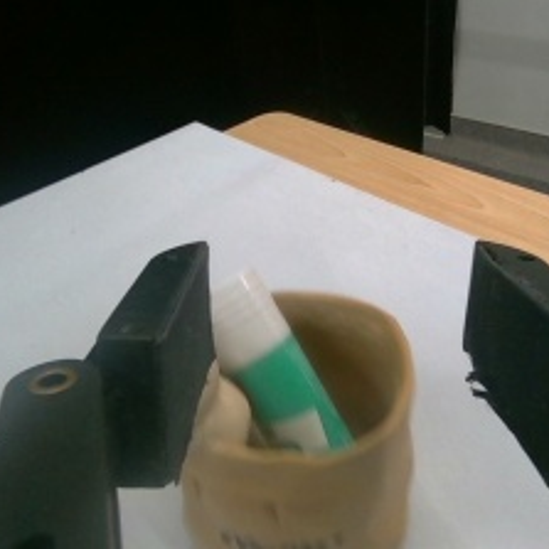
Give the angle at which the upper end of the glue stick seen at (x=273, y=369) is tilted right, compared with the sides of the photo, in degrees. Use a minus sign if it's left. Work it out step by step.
Ends: upper (x=223, y=284); lower (x=327, y=459)
Result: -31
